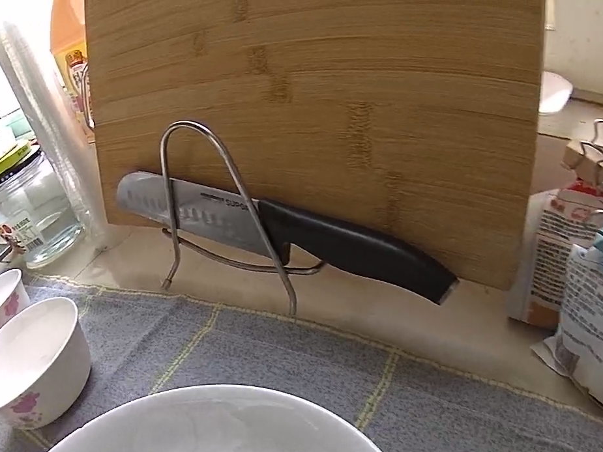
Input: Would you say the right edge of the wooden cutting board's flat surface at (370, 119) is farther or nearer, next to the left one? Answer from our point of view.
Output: Nearer
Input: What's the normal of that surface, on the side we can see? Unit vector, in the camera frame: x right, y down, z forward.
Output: x=-0.56, y=0.24, z=-0.80
